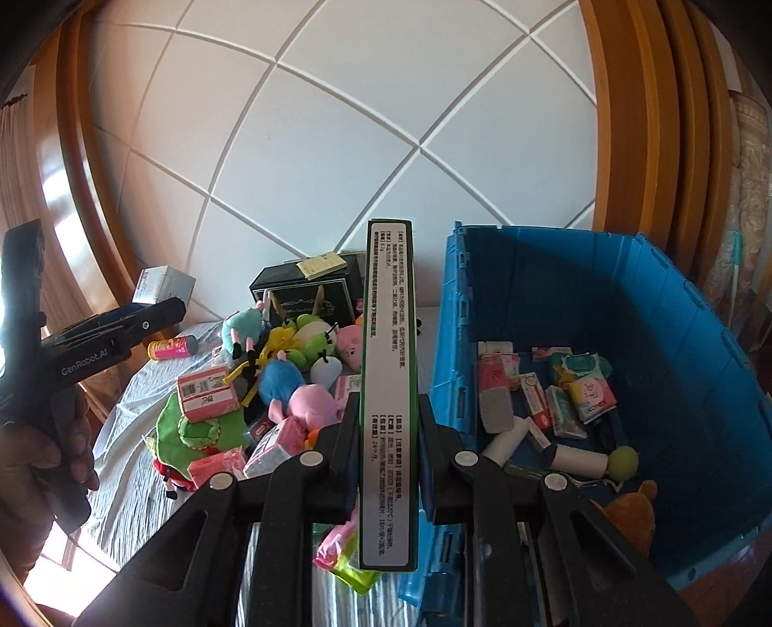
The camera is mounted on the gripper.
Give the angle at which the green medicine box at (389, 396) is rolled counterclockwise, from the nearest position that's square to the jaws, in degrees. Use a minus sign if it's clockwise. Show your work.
Ends: upper (393, 219); lower (384, 571)
Axis, lower to upper (right, down, forward): x=0.03, y=-0.89, z=0.45
Fingers: x=0.00, y=-0.21, z=0.98
Result: -2
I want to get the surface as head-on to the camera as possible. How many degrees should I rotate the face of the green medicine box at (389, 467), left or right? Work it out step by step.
Normal (right, down, forward): x=0.04, y=-0.47, z=-0.88
Result: turn it 3° left
